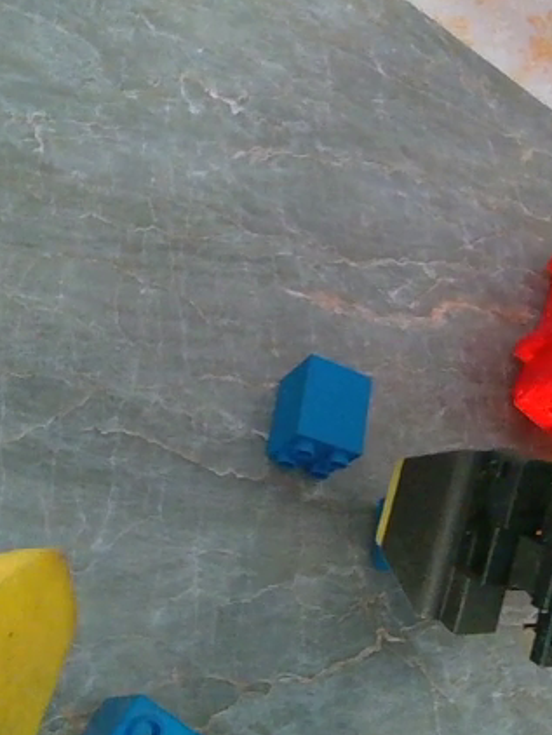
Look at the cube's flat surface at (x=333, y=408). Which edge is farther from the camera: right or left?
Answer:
right
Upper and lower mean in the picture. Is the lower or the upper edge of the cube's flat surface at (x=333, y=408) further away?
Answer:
upper
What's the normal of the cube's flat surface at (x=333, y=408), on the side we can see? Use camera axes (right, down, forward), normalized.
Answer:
(0.42, -0.38, -0.82)
